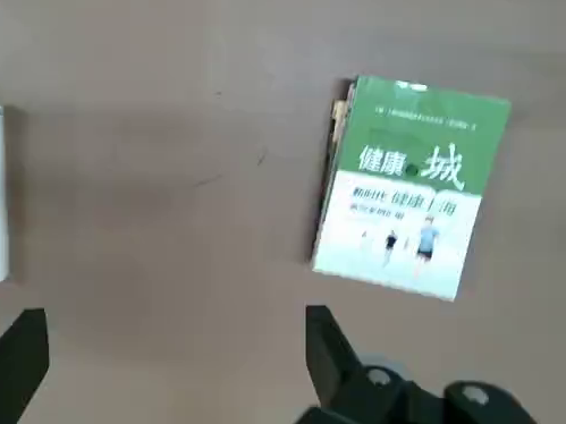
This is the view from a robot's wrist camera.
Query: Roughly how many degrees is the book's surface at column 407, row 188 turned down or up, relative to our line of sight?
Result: Down by 14 deg
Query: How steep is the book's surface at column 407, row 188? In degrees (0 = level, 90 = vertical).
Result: 2 deg
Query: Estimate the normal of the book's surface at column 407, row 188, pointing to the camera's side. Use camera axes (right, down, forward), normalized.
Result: x=0.07, y=0.28, z=-0.96
